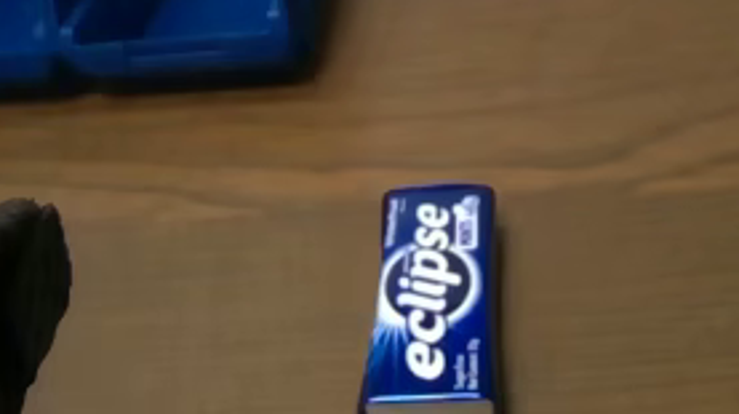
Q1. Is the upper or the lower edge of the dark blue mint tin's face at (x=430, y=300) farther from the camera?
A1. The upper edge

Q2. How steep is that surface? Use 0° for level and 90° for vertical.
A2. 4 degrees

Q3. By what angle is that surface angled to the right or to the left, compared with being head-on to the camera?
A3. 3 degrees to the left

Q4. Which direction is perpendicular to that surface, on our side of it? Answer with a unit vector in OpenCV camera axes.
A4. [-0.09, -0.69, -0.72]

